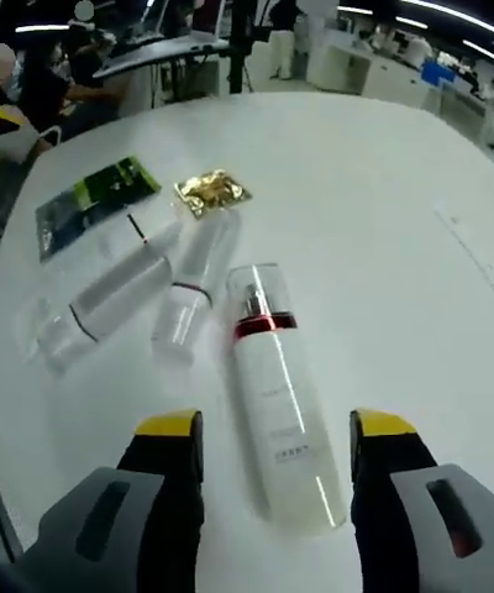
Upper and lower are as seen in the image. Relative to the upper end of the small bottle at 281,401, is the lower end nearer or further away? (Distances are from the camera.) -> nearer
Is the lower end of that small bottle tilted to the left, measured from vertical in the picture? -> nope
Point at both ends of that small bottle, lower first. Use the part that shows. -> 310,535 and 255,264
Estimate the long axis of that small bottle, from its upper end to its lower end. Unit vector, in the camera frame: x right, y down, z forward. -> [0.13, 0.86, -0.50]
